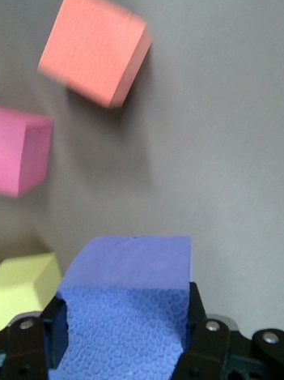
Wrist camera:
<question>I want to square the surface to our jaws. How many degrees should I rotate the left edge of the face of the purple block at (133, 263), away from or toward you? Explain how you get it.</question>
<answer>Normal (right, down, forward): [-0.04, -0.97, -0.25]
Line between the fingertips: [1.00, -0.02, -0.03]
Result: Turn it 1 degree toward me.</answer>
